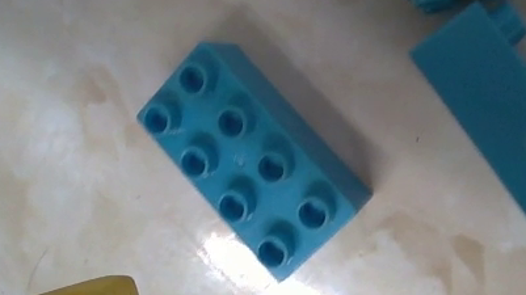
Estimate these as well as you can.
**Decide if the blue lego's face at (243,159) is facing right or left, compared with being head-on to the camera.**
left

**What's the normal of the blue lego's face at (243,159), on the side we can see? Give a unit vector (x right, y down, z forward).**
[-0.41, 0.14, -0.90]

